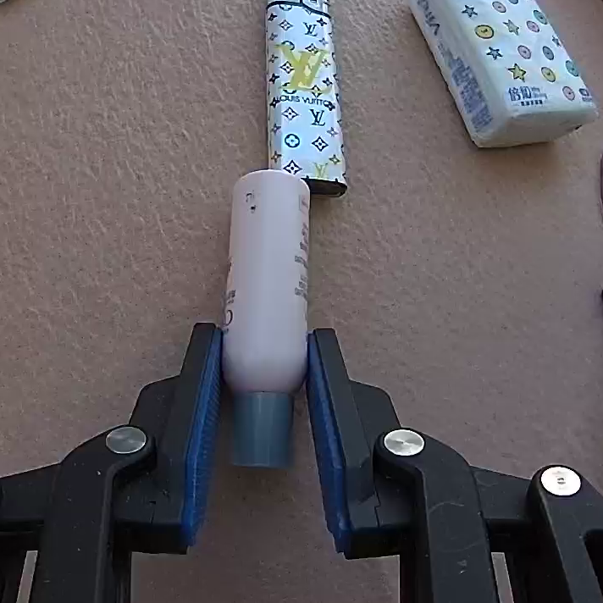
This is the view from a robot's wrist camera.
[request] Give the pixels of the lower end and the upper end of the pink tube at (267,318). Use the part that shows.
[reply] (259,467) and (274,169)
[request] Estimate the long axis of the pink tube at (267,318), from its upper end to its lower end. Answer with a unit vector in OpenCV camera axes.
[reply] x=-0.02, y=0.96, z=-0.29
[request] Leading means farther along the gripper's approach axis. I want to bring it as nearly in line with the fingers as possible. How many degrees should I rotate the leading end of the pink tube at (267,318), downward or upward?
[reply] Turn it down by 47 degrees.
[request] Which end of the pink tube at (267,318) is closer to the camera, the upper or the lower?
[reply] Lower.
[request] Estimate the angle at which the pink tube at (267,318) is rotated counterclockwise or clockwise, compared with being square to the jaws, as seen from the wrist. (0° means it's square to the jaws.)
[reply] CW by 4 degrees.
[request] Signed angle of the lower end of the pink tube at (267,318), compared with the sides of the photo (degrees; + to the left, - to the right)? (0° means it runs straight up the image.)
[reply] 3
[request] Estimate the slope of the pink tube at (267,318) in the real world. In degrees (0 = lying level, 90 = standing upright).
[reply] 3 degrees.
